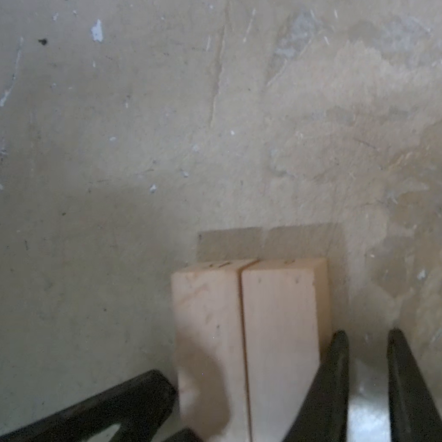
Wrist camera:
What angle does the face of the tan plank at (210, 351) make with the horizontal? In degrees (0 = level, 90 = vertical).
1 degree
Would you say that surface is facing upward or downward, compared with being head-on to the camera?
down
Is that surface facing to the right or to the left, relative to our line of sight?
left
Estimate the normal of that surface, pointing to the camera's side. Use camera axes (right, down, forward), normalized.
[-0.59, 0.09, -0.80]
